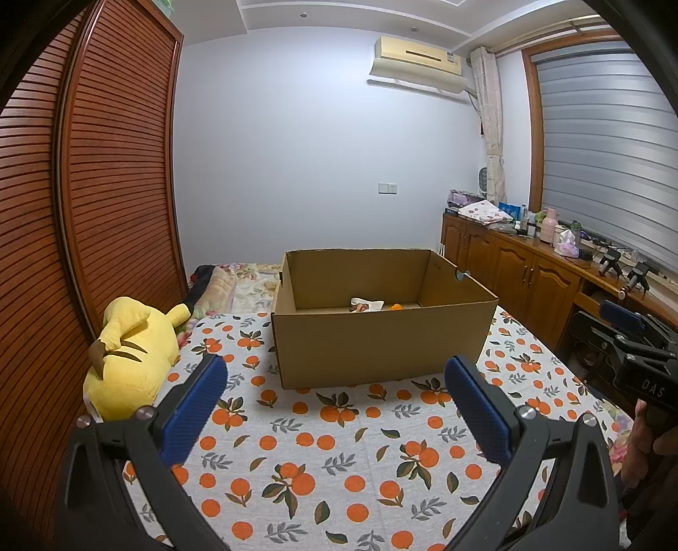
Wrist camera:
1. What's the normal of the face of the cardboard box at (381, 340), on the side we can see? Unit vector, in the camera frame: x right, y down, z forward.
x=0.13, y=0.42, z=-0.90
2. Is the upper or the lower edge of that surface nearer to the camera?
Upper.
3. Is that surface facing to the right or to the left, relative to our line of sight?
Right.
